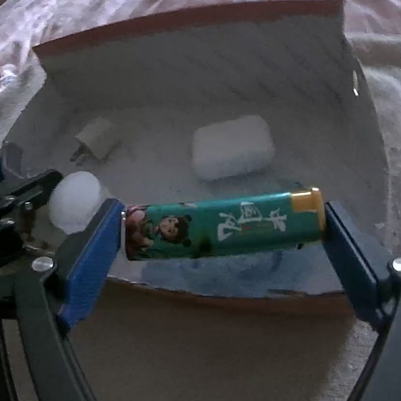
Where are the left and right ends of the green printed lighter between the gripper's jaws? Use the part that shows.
x=123, y=236 and x=325, y=213

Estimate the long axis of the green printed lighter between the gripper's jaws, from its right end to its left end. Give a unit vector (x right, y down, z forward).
x=-0.99, y=0.11, z=0.13

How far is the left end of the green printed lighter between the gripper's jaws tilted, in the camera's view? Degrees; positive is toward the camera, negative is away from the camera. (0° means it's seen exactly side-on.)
-4

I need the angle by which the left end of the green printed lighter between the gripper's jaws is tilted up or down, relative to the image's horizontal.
6° down

